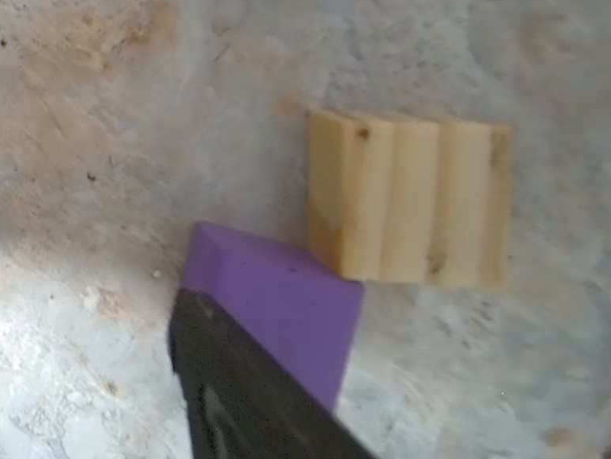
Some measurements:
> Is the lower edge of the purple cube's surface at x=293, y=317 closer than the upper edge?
no
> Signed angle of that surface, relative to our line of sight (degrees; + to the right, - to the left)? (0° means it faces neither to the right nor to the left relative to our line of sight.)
24
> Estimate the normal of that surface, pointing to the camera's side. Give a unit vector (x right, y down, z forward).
x=0.40, y=0.31, z=-0.86
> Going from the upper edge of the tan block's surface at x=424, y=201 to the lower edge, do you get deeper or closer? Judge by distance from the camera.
deeper
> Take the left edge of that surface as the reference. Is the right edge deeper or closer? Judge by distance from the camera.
deeper
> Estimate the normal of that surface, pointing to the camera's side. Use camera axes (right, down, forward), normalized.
x=0.39, y=0.31, z=-0.87
